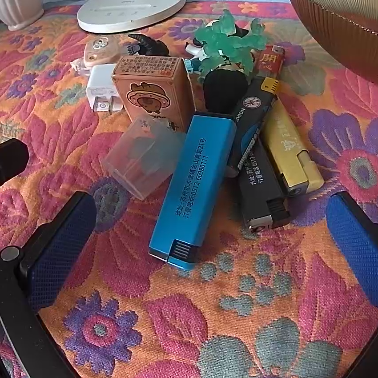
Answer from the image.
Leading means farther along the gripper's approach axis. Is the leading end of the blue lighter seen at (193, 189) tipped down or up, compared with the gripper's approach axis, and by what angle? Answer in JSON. {"direction": "up", "degrees": 51}
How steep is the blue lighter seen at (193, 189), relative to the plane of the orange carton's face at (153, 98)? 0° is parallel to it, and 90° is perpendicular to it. 76 deg.
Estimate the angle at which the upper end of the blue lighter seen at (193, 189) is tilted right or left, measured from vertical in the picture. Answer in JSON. {"direction": "right", "degrees": 17}
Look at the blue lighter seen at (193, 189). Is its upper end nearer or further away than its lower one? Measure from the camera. Further away.
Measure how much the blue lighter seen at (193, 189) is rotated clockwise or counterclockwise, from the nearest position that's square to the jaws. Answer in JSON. {"direction": "clockwise", "degrees": 20}
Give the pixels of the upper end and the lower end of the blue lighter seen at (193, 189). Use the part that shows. (216, 112) and (169, 265)
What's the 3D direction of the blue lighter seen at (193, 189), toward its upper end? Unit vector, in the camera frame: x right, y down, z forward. [0.29, -0.95, 0.13]
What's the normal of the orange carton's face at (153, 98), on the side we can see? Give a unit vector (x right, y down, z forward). [-0.21, 0.91, -0.37]
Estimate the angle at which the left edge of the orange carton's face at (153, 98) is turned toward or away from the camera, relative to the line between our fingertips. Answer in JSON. {"direction": "away", "degrees": 10}
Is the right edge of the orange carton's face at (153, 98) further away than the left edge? No.
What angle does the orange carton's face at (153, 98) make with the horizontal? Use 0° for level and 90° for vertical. 83 deg.
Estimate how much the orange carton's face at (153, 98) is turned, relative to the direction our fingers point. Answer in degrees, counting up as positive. -37
